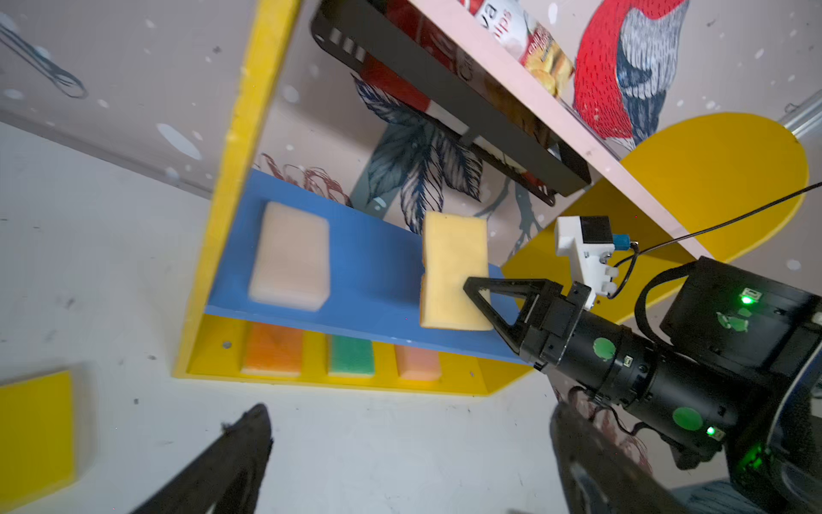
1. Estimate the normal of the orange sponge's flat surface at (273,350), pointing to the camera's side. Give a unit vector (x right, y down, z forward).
(0.54, -0.56, -0.63)
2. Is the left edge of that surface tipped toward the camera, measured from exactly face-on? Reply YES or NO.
YES
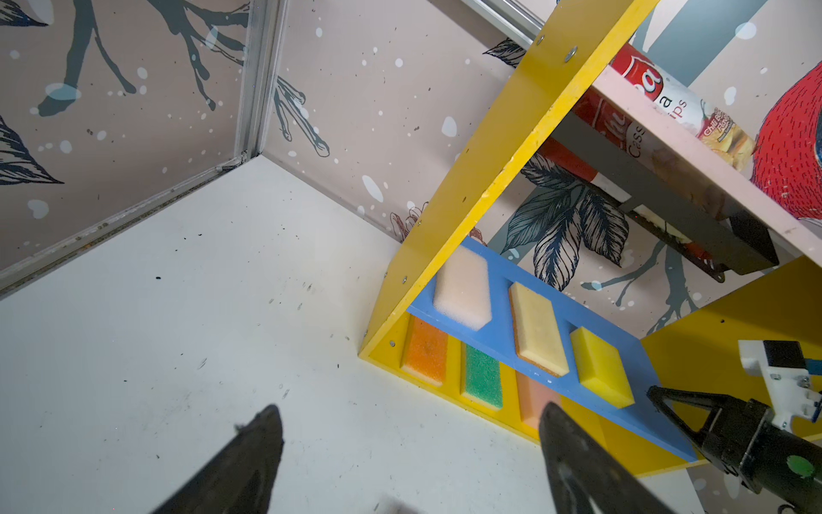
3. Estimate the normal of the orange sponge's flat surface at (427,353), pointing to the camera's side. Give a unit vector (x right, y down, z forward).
(0.44, -0.61, -0.66)
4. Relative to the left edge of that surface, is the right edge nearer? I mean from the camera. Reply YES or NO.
NO
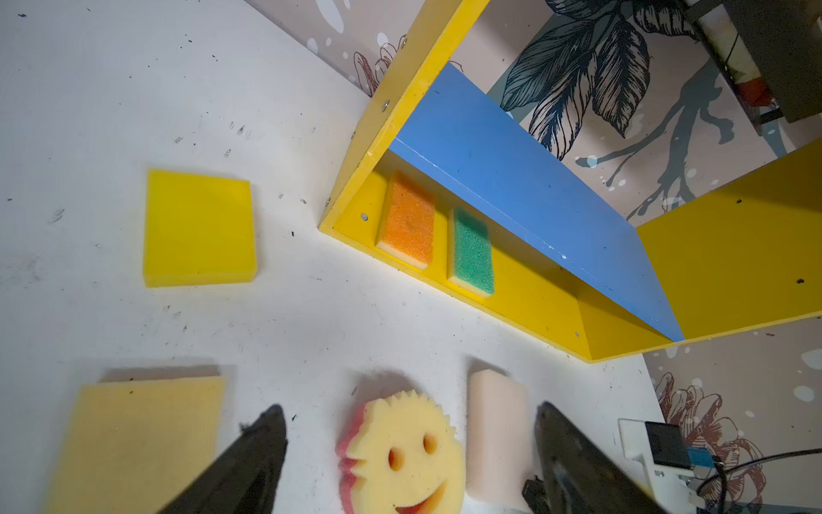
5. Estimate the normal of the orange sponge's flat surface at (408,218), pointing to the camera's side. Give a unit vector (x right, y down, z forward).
(0.55, -0.43, -0.72)
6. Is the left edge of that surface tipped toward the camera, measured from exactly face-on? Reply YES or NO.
YES
